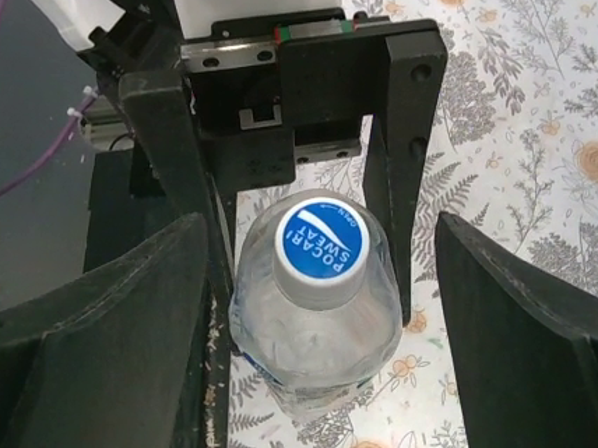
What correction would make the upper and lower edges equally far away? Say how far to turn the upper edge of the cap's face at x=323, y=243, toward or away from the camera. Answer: Turn it 16° toward the camera.
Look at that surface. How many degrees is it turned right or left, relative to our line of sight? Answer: 1° left.
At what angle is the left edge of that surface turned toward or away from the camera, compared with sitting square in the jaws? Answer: 0°.
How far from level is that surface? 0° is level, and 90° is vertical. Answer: 7°.
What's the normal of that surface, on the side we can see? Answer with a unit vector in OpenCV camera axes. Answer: x=-0.05, y=-0.31, z=-0.95
